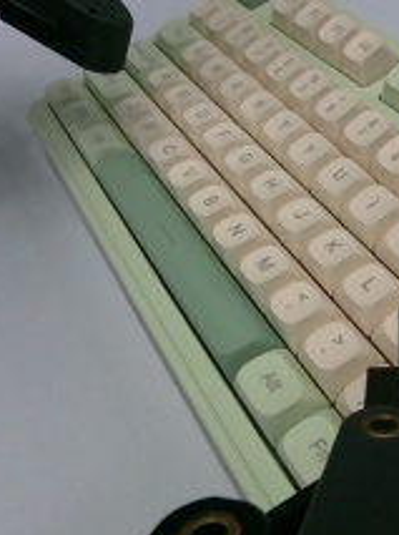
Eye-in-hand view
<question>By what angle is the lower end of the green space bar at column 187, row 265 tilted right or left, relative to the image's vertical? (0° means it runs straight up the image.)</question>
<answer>37° right</answer>
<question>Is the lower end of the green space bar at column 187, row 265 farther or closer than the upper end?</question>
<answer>closer</answer>
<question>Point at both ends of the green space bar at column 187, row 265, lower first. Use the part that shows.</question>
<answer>column 259, row 362 and column 107, row 156</answer>
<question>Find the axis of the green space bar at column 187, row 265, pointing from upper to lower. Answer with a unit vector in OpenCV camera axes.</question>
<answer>(0.40, 0.56, -0.72)</answer>
